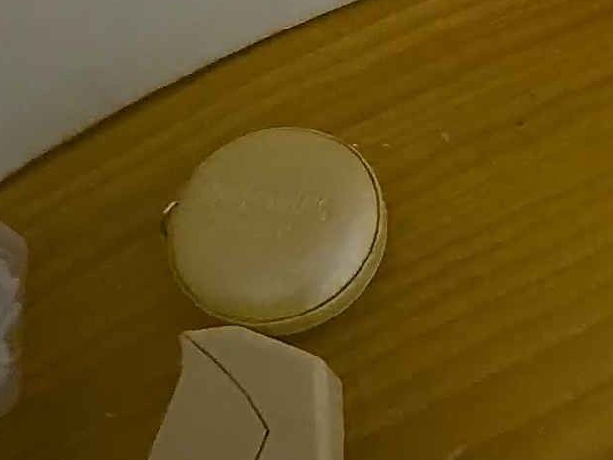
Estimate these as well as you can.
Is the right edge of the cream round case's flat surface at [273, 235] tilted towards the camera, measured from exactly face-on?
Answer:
Yes
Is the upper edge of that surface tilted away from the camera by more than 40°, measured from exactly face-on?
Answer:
No
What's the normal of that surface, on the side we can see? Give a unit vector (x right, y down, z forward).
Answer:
x=-0.22, y=-0.40, z=-0.89
